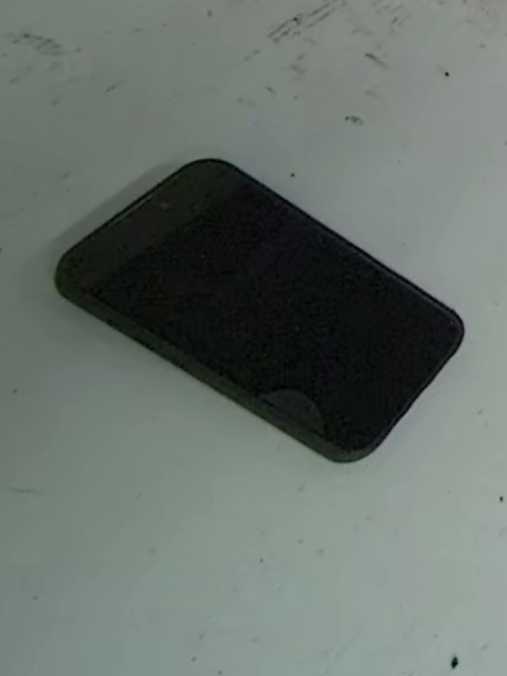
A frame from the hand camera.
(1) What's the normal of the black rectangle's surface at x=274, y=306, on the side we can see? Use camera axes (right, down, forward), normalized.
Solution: [0.09, -0.36, -0.93]
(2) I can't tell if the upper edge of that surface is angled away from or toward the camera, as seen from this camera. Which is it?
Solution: Away.
